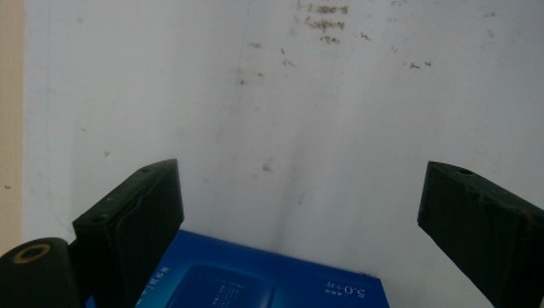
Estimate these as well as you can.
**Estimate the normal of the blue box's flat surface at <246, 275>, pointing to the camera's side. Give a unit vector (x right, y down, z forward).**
(0.18, -0.96, -0.20)

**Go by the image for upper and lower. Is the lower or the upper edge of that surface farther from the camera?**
upper

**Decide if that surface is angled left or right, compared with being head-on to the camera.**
right

